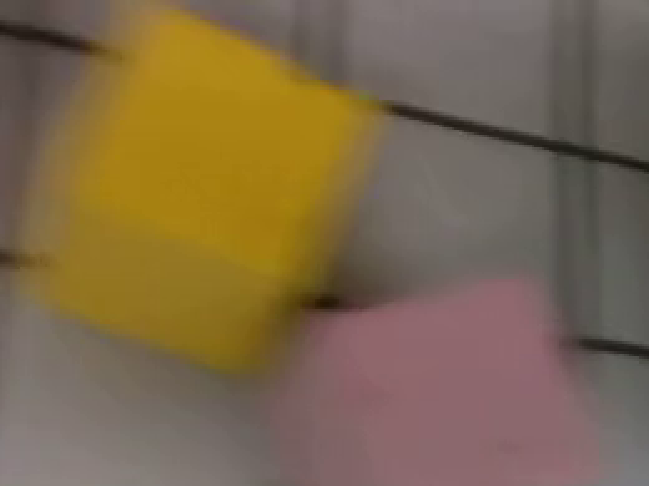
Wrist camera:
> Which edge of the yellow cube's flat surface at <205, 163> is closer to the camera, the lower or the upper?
lower
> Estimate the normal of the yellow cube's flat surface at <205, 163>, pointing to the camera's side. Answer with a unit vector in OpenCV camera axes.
[0.21, -0.48, -0.85]
